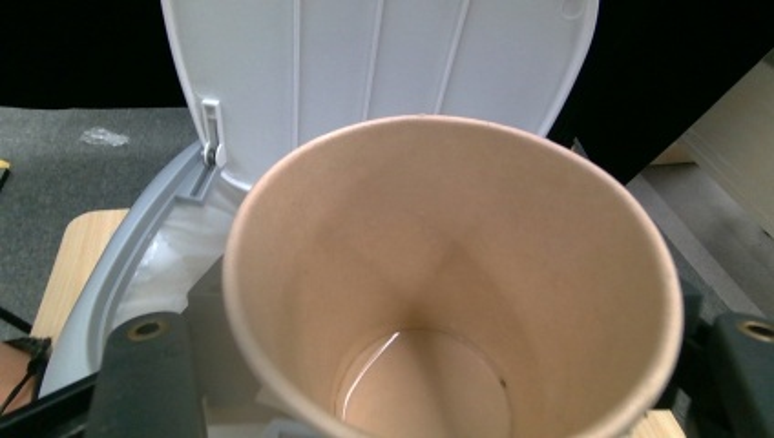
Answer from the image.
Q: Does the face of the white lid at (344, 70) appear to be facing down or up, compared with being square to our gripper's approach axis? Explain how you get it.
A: Normal (right, down, forward): (-0.06, 0.63, -0.77)
Fingers: (-0.01, -0.31, 0.95)
Result: down
